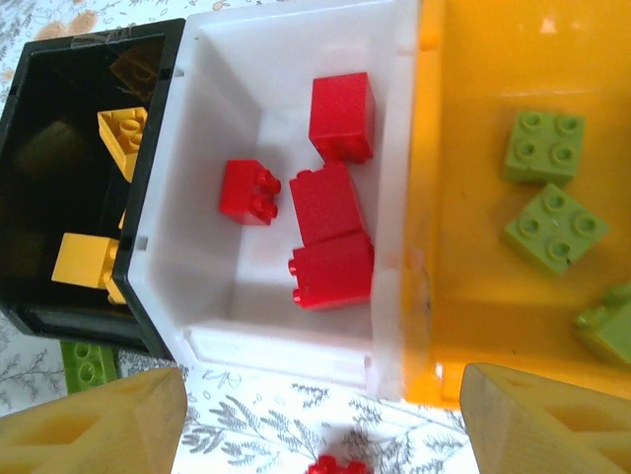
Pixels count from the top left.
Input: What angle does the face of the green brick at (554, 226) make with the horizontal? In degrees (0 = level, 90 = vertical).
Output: 1°
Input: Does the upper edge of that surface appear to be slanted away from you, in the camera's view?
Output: Yes
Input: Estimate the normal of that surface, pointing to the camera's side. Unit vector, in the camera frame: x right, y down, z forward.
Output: x=-0.32, y=-0.24, z=-0.92
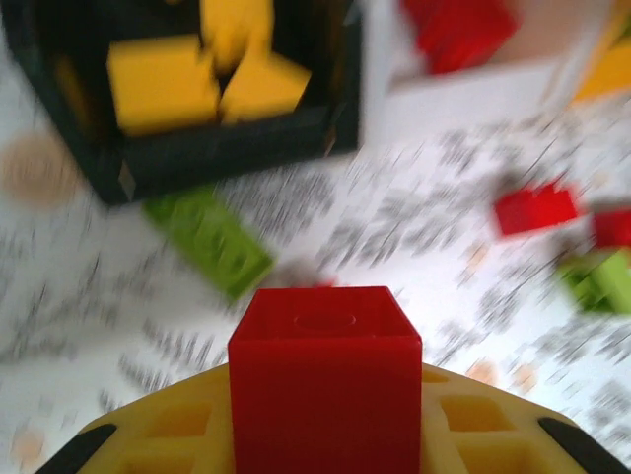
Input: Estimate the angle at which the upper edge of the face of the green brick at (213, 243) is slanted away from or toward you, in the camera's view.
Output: 3° away
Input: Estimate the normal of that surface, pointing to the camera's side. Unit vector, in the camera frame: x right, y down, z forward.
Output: x=0.11, y=-0.07, z=-0.99
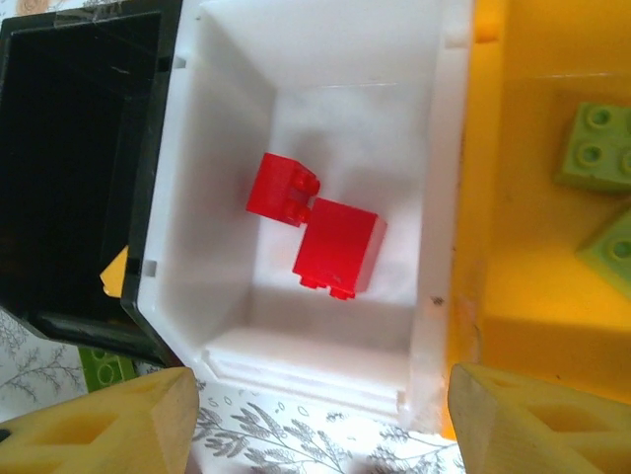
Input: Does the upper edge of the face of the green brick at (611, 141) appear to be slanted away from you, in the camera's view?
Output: Yes
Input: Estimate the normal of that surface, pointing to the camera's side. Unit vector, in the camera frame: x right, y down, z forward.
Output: x=-0.33, y=-0.10, z=-0.94
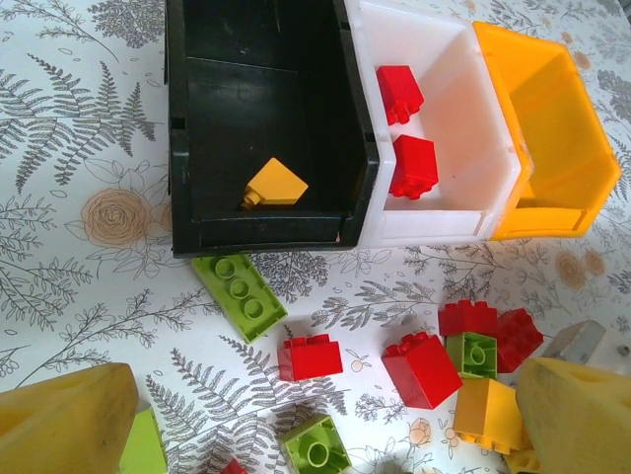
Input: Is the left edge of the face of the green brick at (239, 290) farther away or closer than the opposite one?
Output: Closer
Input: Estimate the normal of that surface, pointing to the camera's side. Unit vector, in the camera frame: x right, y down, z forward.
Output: x=0.38, y=-0.32, z=-0.87
